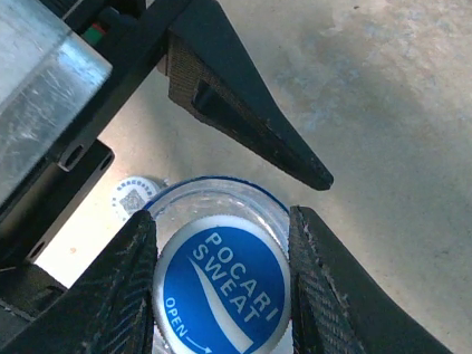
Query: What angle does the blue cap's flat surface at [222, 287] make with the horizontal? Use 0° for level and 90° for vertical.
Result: 10 deg
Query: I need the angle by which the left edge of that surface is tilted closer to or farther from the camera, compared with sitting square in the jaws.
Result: closer by 6 deg
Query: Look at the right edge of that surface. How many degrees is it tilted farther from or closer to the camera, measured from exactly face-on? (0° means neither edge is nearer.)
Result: farther by 5 deg
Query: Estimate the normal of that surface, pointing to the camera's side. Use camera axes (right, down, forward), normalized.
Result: [0.12, -0.15, -0.98]
